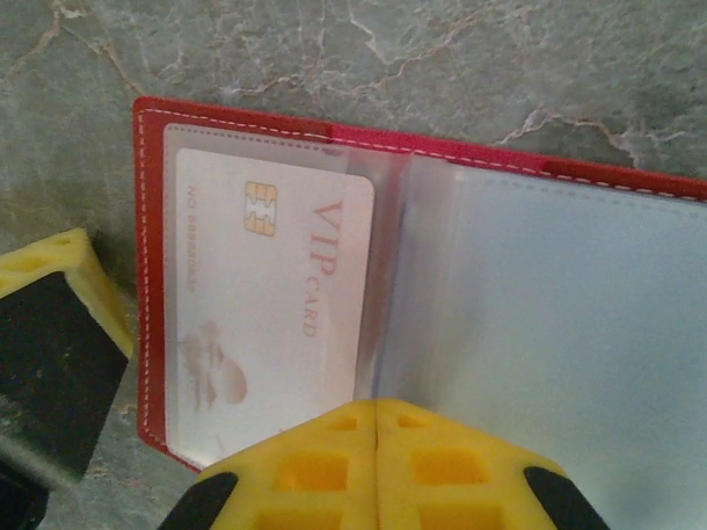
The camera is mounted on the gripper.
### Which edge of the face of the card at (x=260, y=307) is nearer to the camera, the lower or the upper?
upper

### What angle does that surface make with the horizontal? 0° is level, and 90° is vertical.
1 degree

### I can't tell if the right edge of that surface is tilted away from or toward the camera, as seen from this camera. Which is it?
toward

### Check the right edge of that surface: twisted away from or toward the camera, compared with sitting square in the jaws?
toward

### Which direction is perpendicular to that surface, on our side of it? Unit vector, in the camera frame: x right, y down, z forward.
[-0.47, 0.22, -0.85]

